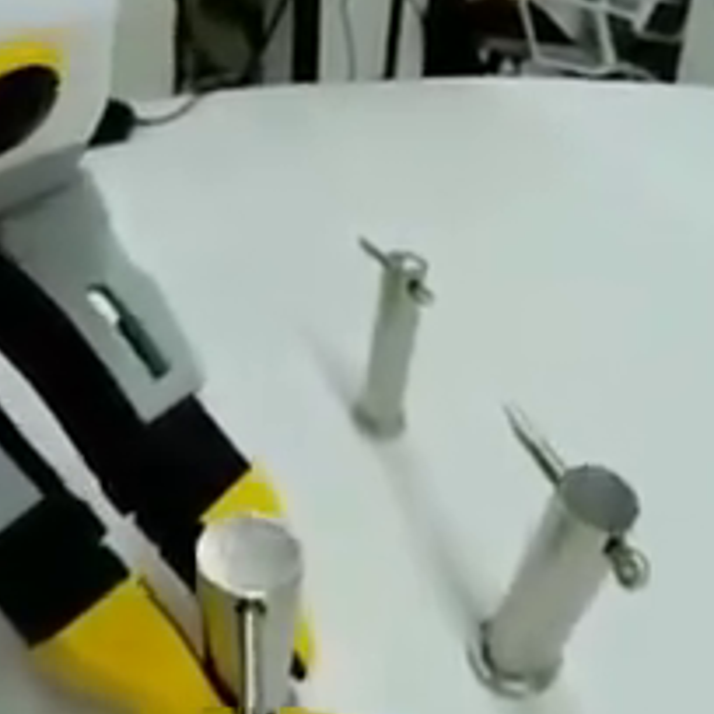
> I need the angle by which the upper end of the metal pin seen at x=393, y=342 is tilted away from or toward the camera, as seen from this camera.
35° toward.
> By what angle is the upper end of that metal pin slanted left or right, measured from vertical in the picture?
11° right.
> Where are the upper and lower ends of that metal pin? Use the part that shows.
x=410, y=247 and x=374, y=436
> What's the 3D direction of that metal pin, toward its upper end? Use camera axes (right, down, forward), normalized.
(0.13, -0.80, -0.58)
